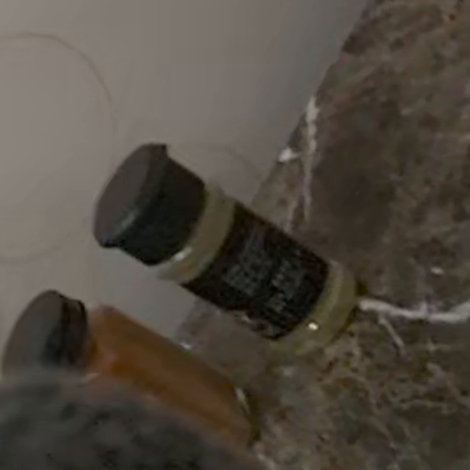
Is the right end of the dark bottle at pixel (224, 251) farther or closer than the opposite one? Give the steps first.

Ends: right (344, 325); left (108, 179)
Axis, left to right (right, down, forward): x=0.76, y=0.48, z=0.44
Result: Farther

